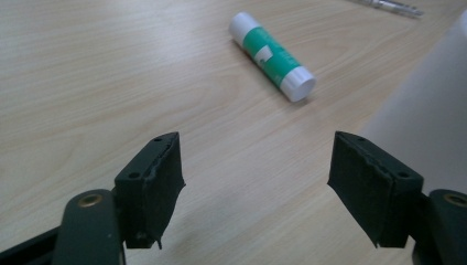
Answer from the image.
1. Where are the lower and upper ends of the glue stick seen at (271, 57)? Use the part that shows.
(306, 95) and (234, 16)
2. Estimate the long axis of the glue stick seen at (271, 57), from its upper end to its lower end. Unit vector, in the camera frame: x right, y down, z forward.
(0.52, 0.76, -0.38)
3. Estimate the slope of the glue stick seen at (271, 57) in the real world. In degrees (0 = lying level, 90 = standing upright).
3 degrees
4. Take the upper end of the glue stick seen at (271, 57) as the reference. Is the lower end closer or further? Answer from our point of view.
closer
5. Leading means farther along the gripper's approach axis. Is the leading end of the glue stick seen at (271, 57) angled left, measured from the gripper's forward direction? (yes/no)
yes
